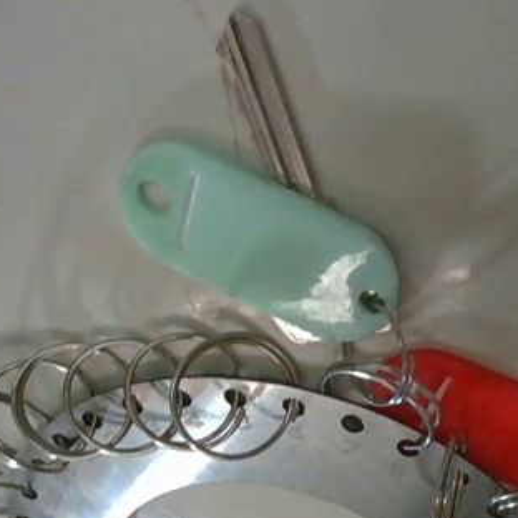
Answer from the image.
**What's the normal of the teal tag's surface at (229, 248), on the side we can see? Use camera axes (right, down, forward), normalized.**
(-0.36, 0.42, -0.83)

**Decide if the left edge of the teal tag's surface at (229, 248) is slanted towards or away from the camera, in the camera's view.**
away from the camera

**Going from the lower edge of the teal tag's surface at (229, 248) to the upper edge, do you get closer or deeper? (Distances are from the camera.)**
closer

